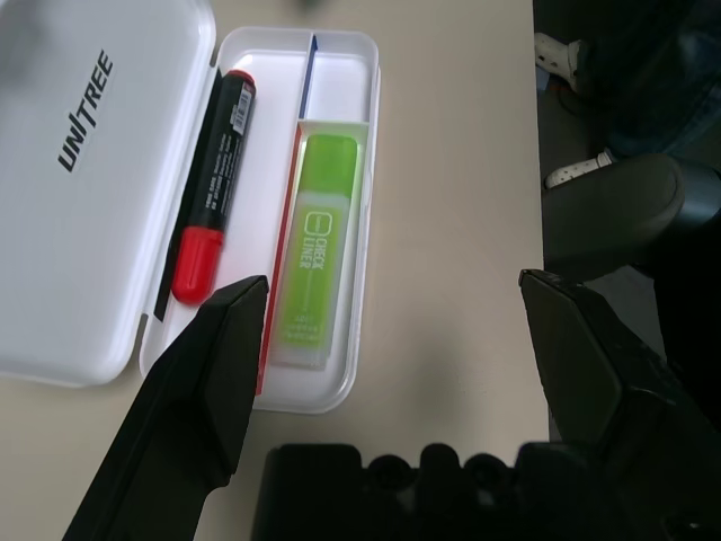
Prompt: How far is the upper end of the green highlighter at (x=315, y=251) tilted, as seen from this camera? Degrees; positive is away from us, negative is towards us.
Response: 24

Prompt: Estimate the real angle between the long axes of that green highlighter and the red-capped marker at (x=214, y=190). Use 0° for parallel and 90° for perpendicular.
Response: 1°

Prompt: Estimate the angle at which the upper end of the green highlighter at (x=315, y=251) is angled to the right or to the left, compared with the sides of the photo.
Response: right by 9°

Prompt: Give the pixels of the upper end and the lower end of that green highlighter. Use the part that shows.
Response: (x=333, y=134) and (x=297, y=366)

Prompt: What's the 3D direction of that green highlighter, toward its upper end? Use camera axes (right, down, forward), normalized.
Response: [0.11, -0.93, 0.36]

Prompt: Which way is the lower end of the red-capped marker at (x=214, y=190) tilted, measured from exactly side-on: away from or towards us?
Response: towards

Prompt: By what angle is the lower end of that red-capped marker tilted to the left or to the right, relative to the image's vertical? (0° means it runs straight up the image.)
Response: left by 13°

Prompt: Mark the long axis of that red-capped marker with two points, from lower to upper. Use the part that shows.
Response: (x=188, y=303) and (x=242, y=71)

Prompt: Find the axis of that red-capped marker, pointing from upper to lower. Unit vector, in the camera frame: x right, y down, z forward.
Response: [-0.09, 0.93, -0.35]

